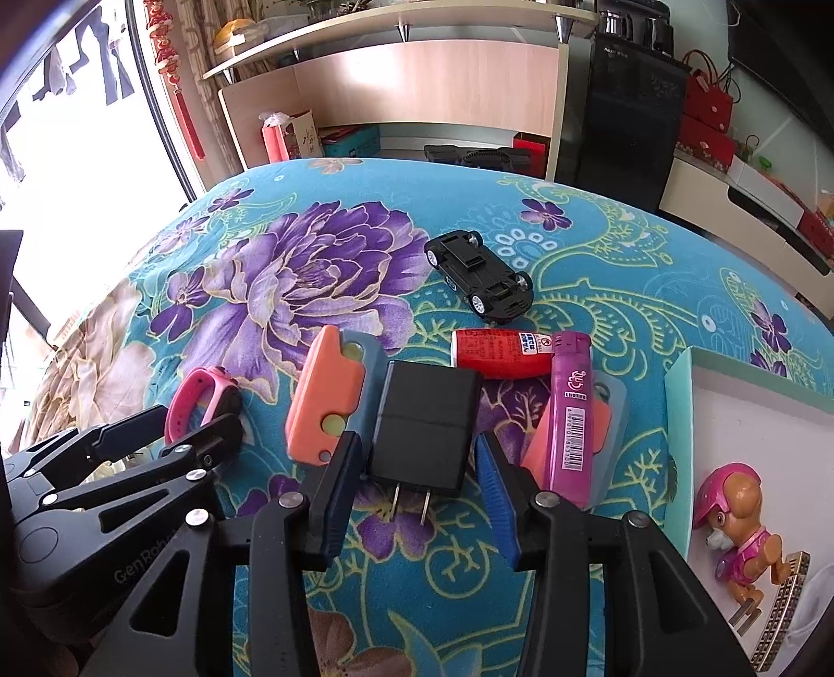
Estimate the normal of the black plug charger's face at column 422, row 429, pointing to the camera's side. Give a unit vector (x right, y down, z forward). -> [-0.12, -0.47, -0.88]
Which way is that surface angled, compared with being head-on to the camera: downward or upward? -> Upward
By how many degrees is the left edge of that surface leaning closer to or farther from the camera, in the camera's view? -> Farther from the camera by 6°
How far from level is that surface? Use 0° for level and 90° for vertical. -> 10°
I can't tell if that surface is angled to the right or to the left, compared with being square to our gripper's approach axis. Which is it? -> To the left
